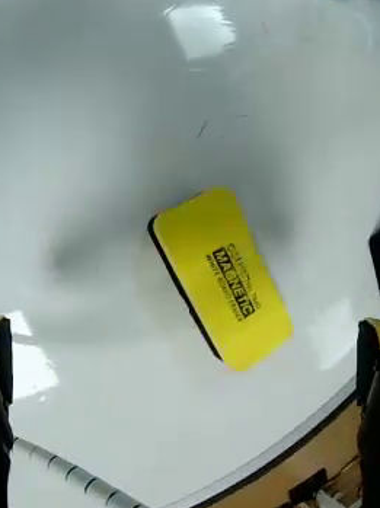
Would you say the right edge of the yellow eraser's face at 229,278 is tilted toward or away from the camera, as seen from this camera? away
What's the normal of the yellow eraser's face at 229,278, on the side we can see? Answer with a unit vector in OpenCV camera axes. [0.33, 0.01, -0.94]
